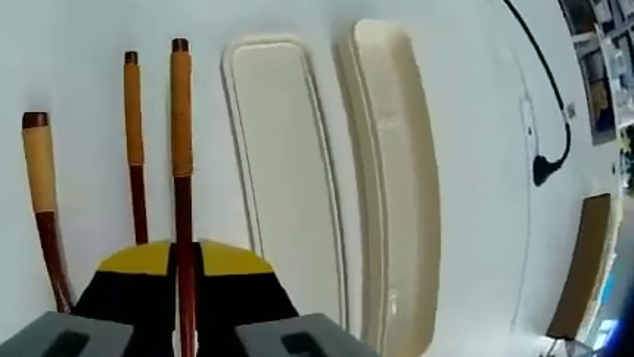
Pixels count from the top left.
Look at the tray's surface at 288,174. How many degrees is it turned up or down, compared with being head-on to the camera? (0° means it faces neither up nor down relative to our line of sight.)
Up by 1°.

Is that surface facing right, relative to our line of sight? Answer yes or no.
Yes.

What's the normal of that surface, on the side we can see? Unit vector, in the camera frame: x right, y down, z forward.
(0.46, -0.02, -0.89)

